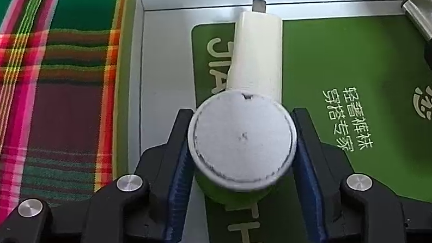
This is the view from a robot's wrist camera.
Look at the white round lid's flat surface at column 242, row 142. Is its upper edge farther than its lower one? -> yes
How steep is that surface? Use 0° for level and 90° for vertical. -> 2 degrees
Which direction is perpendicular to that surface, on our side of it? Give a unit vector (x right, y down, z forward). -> x=0.00, y=-0.37, z=-0.93
